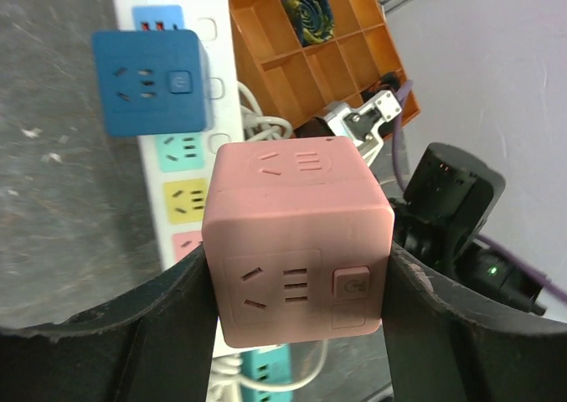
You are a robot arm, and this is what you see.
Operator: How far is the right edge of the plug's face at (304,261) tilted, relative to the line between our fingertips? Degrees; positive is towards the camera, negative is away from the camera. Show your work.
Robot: Normal (right, down, forward): x=0.05, y=0.44, z=-0.90
Line between the fingertips: x=1.00, y=-0.01, z=-0.06
Result: -6
